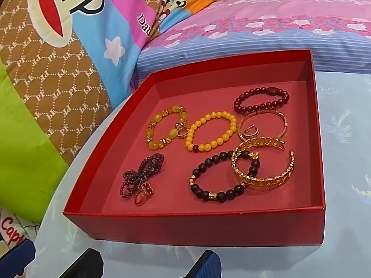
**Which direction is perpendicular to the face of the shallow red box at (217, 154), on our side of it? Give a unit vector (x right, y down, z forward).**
(-0.38, -0.73, -0.57)

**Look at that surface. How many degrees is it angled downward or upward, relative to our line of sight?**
up by 46 deg

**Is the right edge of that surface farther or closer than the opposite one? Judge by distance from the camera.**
closer

